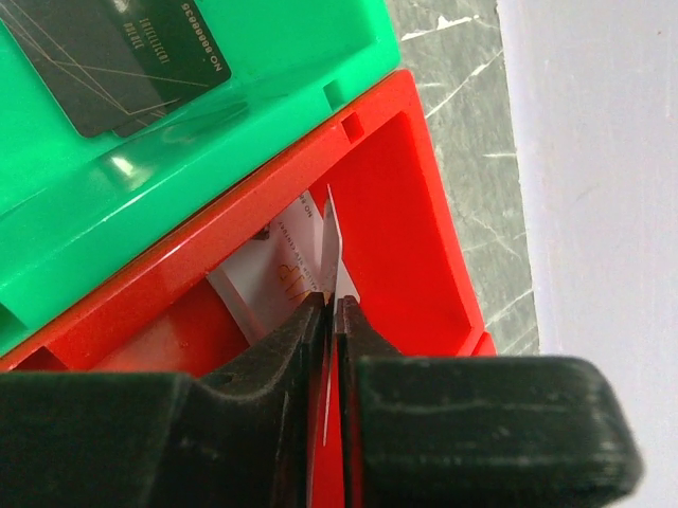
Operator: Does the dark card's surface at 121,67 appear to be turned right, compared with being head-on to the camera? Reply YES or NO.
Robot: YES
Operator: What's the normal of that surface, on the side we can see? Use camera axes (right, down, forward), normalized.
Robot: [0.70, 0.10, -0.71]
